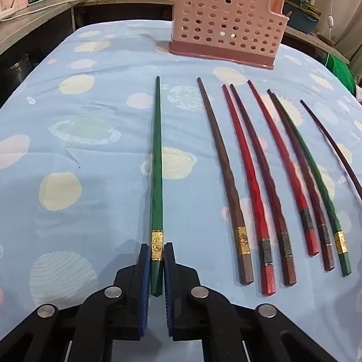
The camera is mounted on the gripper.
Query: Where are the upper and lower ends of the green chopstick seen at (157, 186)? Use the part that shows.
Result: (157, 76) and (156, 296)
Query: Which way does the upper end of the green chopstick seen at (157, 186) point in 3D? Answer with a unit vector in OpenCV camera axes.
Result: [-0.06, -0.81, 0.58]
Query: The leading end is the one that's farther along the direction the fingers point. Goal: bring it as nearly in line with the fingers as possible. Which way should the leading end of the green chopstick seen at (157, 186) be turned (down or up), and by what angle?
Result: Turn it down by 42°
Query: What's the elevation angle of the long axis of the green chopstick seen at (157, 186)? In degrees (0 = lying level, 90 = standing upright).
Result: 2°
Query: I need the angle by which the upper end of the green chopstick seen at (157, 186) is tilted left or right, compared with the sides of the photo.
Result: 0°
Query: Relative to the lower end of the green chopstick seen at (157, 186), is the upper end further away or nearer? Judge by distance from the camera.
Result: Further away
